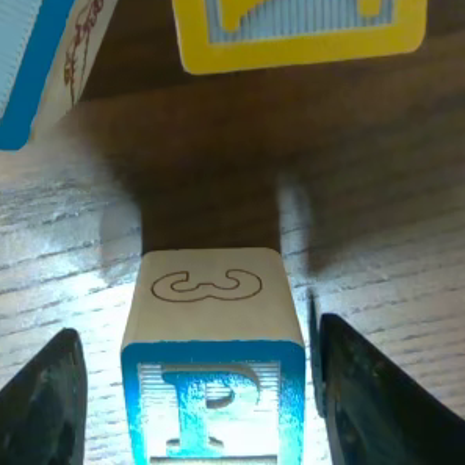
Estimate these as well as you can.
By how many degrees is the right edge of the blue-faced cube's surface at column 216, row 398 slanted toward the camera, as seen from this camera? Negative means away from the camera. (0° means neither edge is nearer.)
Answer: -2
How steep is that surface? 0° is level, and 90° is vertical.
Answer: 2°.
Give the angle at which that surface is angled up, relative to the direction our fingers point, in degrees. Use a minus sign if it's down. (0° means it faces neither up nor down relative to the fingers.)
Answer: 2
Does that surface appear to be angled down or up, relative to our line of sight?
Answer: Down.
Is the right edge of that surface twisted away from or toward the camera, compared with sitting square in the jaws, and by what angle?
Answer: Toward by 1°.
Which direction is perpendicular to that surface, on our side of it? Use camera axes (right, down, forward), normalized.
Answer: (0.06, 0.47, -0.88)
